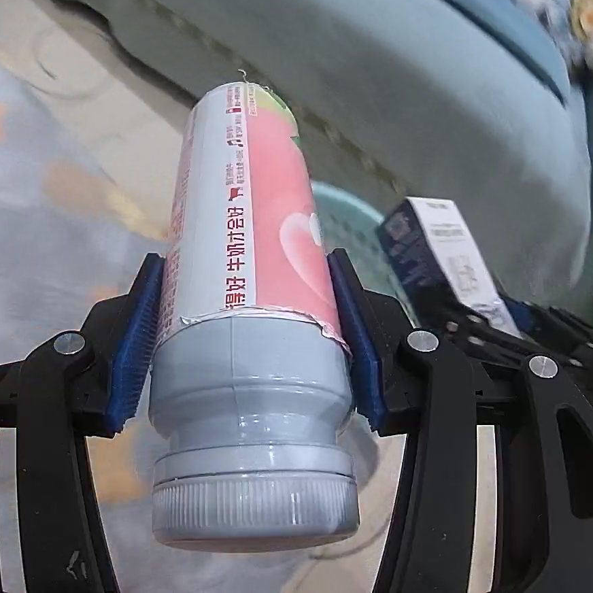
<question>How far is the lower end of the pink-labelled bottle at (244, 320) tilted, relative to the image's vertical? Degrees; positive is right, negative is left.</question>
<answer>2</answer>
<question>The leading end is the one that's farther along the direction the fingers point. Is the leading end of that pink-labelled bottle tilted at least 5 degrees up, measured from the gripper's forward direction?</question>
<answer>Yes.</answer>
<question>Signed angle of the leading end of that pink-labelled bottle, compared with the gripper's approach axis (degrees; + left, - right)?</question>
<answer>1</answer>
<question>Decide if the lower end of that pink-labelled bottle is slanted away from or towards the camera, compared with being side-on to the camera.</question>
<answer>Towards the camera.</answer>
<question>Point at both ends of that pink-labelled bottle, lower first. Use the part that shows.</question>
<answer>(251, 551) and (239, 82)</answer>
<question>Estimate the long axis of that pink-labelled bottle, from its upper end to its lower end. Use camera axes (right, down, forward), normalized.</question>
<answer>[0.10, 0.83, -0.54]</answer>
